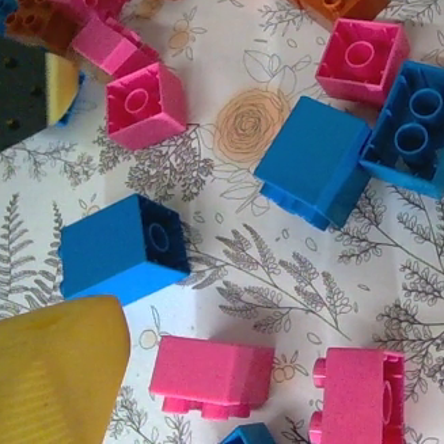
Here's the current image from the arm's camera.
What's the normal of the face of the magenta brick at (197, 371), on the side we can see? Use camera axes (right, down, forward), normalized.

x=-0.48, y=-0.31, z=-0.82

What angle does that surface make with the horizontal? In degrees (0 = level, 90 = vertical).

3 degrees

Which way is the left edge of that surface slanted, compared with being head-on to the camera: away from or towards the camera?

Away from the camera

